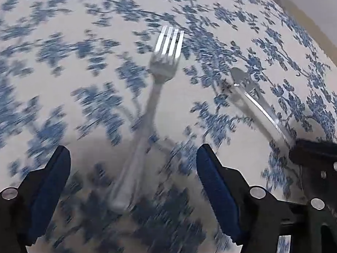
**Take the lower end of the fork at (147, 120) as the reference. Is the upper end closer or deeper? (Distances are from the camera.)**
Deeper

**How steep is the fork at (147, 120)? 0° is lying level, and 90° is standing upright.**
0 degrees

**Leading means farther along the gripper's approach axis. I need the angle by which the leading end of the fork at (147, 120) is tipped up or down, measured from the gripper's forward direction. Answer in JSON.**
{"direction": "up", "degrees": 39}

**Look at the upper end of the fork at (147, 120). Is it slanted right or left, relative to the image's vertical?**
Right

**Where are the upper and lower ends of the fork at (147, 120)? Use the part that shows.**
(174, 26) and (118, 213)

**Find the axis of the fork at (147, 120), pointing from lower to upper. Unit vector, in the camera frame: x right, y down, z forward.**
x=0.20, y=-0.86, z=0.47

